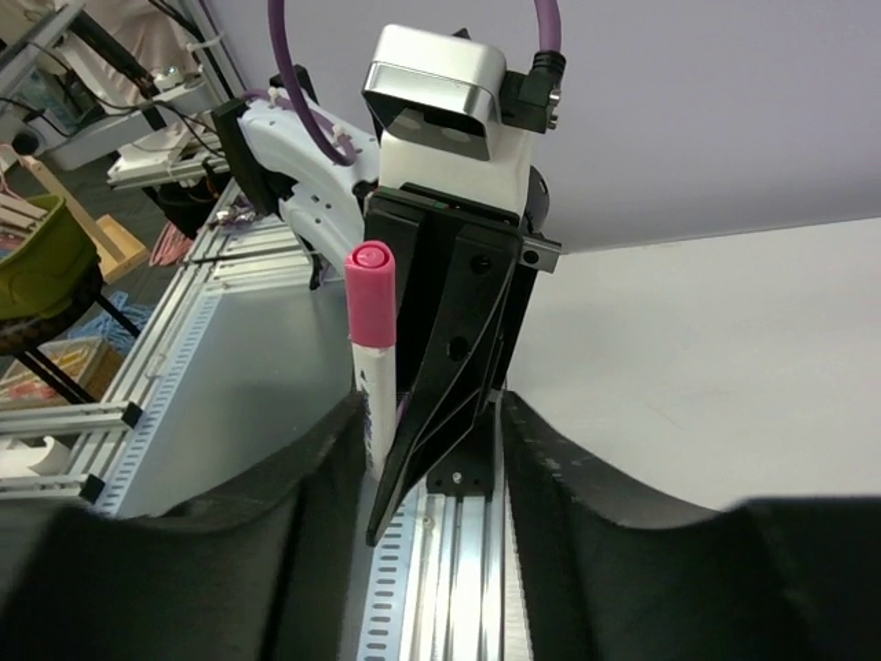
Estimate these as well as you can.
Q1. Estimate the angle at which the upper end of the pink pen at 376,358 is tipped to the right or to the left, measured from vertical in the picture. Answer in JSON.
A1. {"direction": "left", "degrees": 4}

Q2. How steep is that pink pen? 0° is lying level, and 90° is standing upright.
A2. 74°.

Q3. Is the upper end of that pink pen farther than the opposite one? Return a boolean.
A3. False

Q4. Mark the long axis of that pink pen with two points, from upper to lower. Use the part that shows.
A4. 369,241 and 384,478

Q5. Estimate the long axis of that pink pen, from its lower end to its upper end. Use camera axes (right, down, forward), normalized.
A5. (0.05, -0.66, -0.75)

